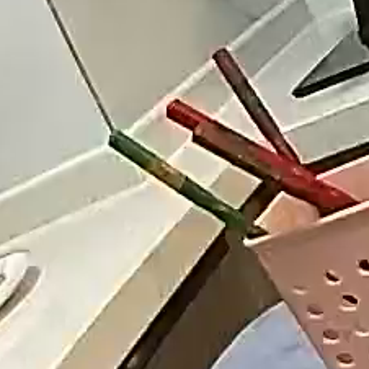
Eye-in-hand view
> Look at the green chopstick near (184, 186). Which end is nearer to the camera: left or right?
The left end
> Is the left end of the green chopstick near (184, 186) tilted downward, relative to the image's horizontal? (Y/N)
N
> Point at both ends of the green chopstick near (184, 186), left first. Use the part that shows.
(108, 134) and (260, 237)
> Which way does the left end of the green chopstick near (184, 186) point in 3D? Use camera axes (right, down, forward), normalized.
x=-0.83, y=-0.54, z=-0.15
